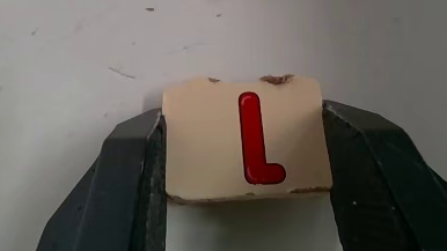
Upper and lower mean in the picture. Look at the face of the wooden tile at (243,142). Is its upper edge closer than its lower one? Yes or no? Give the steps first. Normal (right, down, forward): (0.02, -0.33, -0.94)
Result: No.
